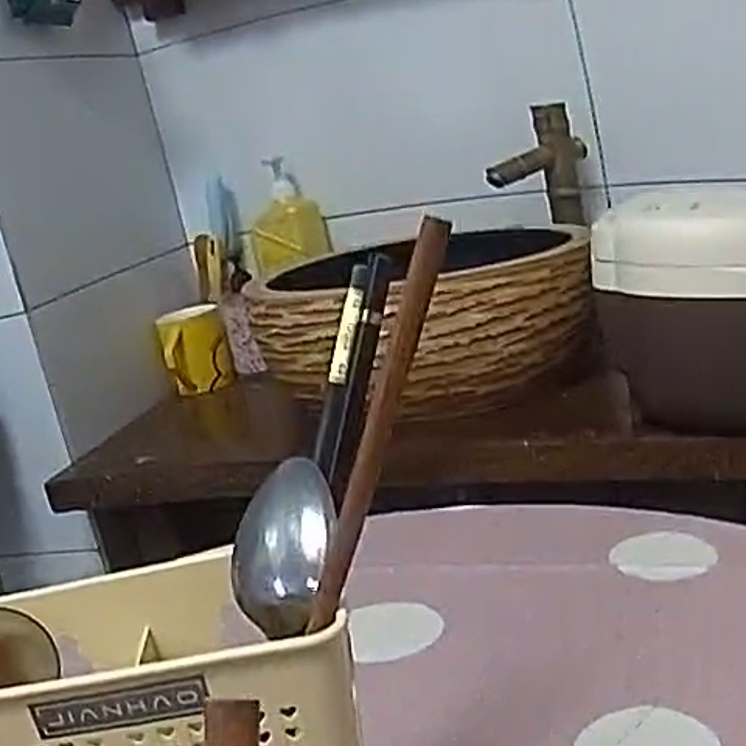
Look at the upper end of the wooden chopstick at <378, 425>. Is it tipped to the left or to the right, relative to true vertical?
To the right.

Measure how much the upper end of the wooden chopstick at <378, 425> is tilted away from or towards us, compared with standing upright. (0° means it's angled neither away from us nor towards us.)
Away from us by 2 degrees.

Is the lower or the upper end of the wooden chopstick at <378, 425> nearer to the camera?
The upper end.

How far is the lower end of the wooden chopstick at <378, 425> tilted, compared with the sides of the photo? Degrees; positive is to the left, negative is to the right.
16

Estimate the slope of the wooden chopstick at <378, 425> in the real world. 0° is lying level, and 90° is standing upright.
64 degrees.

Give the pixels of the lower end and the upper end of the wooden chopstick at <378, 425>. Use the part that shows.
<317, 634> and <436, 217>

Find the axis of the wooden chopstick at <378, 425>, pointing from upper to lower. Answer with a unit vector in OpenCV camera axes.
x=-0.27, y=0.95, z=0.17

